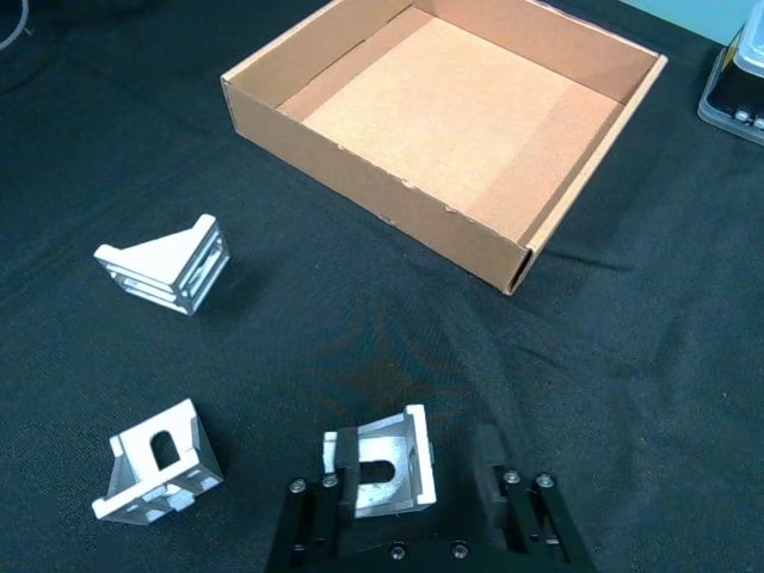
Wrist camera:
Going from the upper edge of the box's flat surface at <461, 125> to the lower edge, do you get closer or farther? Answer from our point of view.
Closer.
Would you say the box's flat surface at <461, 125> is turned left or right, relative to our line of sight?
Right.
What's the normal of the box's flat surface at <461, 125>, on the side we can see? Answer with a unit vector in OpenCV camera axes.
(0.07, -0.50, -0.86)
